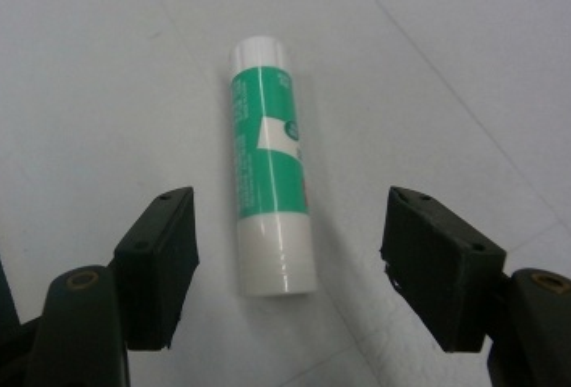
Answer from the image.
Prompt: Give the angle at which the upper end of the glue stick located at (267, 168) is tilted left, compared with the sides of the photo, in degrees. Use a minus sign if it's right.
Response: 4

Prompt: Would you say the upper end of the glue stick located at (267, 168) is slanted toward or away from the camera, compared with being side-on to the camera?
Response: away

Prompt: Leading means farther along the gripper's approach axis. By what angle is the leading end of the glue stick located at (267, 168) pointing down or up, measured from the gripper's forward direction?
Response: 55° up

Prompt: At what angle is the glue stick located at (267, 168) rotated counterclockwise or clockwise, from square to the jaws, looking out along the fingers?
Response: 5° counterclockwise

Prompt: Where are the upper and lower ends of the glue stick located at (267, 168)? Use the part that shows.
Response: (257, 37) and (277, 294)

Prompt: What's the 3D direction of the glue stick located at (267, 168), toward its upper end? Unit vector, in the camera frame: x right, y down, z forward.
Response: [-0.09, -0.95, 0.29]

